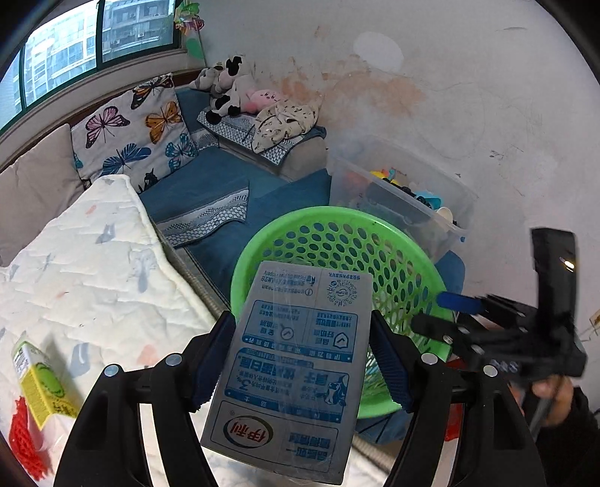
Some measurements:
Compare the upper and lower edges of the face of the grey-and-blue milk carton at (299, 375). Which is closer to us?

Lower

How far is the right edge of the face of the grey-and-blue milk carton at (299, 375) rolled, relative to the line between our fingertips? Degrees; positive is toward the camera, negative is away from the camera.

4

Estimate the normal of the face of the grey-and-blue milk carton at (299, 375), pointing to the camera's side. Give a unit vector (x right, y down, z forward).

(-0.05, -0.70, -0.72)

